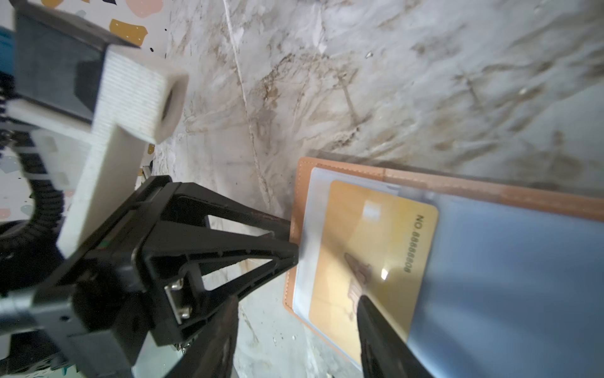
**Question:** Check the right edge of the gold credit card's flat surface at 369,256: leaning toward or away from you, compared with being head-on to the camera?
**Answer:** toward me

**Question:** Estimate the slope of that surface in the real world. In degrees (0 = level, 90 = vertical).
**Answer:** 1 degree

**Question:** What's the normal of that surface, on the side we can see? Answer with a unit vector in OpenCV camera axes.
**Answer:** [-0.67, -0.01, -0.75]

